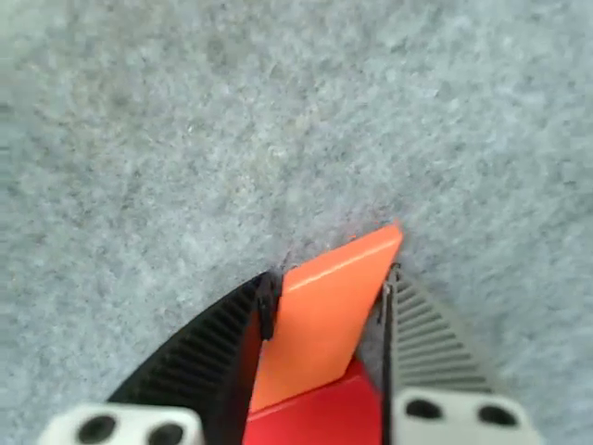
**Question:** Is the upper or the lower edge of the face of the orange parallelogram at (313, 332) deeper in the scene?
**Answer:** lower

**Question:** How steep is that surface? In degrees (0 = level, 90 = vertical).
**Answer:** 3 deg

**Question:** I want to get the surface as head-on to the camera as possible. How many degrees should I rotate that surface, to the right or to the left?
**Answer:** turn it left by 5 deg

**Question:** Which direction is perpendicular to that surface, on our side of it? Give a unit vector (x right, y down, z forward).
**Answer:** (0.03, 0.38, -0.92)

